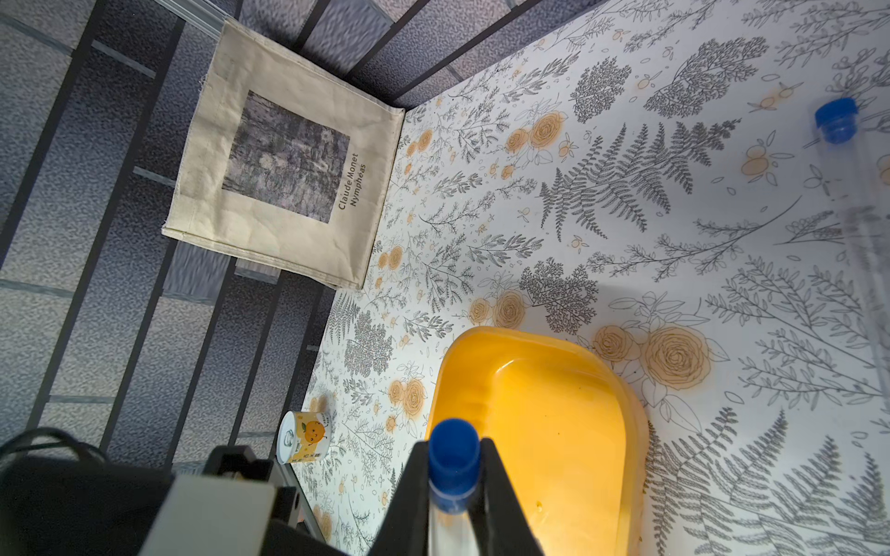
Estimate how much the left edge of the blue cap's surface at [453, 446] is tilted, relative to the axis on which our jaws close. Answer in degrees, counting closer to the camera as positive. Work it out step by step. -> Normal (right, down, forward): x=-0.06, y=-0.36, z=-0.93
Line between the fingertips: x=1.00, y=0.01, z=-0.02
Result: -3
